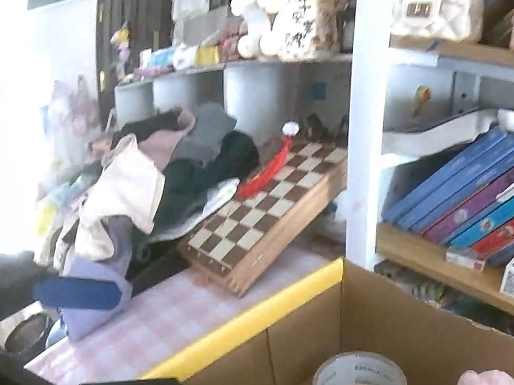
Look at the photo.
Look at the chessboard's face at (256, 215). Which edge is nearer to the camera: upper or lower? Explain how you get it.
Normal (right, down, forward): x=-0.42, y=-0.74, z=-0.53
Result: Lower.
